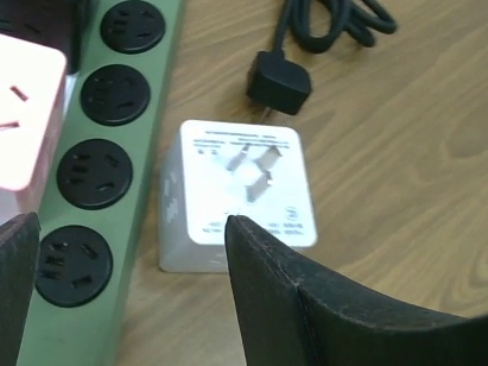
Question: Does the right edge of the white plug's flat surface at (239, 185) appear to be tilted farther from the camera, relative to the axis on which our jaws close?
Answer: Yes.

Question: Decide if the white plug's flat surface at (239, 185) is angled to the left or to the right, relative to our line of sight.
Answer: To the right.

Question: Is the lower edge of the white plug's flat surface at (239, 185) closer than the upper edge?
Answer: Yes.

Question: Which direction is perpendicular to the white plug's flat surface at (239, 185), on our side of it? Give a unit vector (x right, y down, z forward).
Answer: [0.37, -0.33, -0.87]

